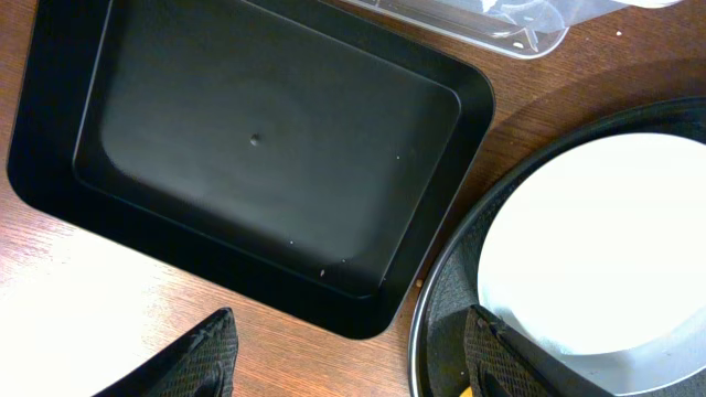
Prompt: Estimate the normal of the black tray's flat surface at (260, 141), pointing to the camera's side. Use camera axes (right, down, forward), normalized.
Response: [-0.06, 0.20, -0.98]

